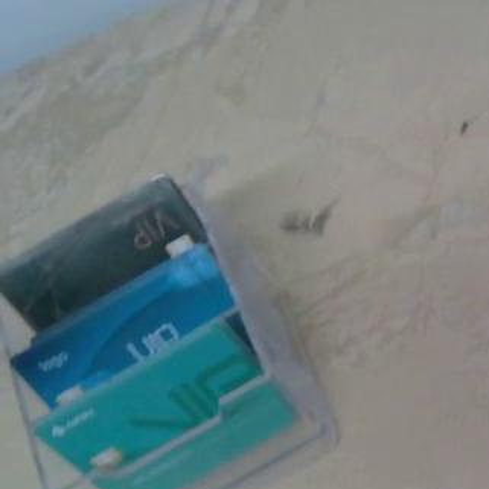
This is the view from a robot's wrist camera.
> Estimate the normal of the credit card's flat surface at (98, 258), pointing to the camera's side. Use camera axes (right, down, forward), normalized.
[-0.22, 0.08, -0.97]
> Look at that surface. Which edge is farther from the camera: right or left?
the left edge
